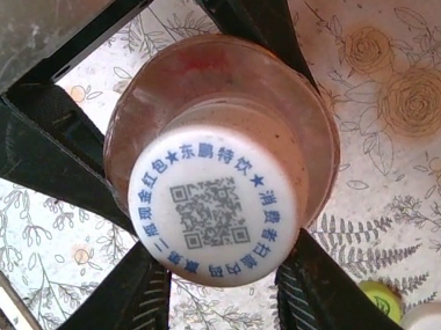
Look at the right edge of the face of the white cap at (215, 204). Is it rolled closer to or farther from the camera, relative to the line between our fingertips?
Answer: Closer to the camera.
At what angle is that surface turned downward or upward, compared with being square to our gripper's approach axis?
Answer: 14° upward.
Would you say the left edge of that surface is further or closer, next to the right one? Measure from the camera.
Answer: Further.
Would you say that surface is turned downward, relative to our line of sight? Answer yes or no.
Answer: Yes.
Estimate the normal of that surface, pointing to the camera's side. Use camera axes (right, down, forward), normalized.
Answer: x=-0.16, y=0.36, z=-0.92
